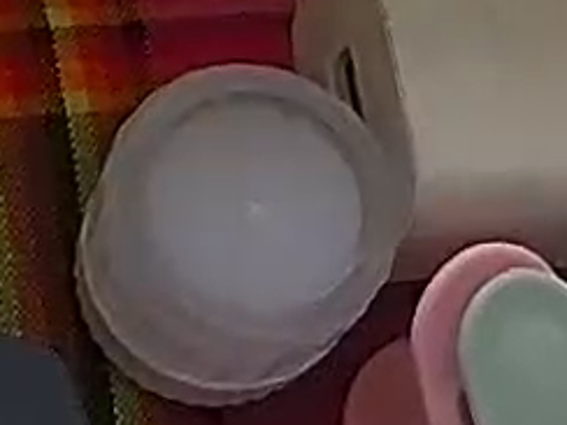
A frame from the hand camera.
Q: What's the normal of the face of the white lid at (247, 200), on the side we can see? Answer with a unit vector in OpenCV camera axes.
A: x=0.29, y=-0.36, z=-0.89
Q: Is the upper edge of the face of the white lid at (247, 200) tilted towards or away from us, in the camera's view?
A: Away
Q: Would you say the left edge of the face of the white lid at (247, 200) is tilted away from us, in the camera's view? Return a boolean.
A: False
